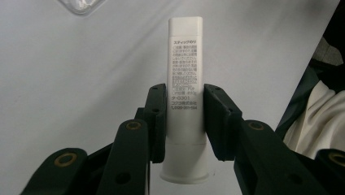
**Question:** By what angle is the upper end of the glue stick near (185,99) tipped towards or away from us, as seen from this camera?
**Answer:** 0 degrees.

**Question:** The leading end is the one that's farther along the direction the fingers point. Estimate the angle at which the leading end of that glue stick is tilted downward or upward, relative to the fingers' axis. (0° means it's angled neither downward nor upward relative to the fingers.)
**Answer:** 71 degrees up.

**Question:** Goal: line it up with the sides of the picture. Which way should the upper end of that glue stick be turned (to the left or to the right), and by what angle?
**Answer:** 0 degrees.

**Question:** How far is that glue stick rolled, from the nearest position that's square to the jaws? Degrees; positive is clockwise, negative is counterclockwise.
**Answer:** -1

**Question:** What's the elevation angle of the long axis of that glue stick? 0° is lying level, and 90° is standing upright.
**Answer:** 5 degrees.

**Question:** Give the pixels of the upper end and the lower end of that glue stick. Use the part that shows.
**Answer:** (185,17) and (186,183)

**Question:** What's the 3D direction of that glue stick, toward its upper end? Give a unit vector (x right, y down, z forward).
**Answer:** [-0.01, -1.00, 0.01]

